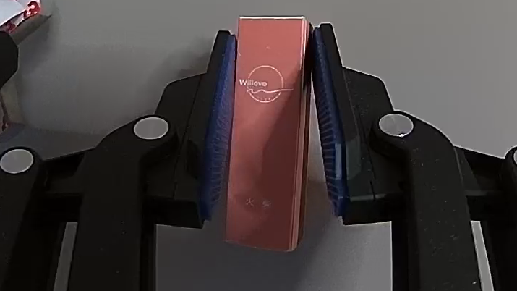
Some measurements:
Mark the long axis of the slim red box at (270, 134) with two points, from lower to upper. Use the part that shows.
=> (266, 250) and (273, 16)
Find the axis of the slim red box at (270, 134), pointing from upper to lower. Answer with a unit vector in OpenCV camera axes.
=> [-0.03, 1.00, 0.04]
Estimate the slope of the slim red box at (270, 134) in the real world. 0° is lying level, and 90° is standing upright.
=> 2°
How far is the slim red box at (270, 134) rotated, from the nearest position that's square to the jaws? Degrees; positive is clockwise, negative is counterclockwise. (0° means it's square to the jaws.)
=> 2
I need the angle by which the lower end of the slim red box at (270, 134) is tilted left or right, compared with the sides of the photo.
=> 2° left
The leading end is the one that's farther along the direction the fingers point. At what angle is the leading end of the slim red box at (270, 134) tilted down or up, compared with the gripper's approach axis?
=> 50° up
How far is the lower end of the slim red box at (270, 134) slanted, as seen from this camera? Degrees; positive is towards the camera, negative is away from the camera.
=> -1
